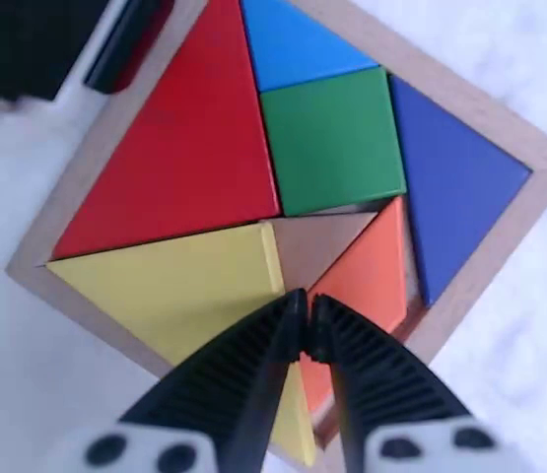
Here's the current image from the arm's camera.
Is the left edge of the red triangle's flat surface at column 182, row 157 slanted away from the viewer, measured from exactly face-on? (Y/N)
Y

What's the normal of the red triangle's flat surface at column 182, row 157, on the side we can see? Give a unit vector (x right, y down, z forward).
(-0.20, 0.14, -0.97)

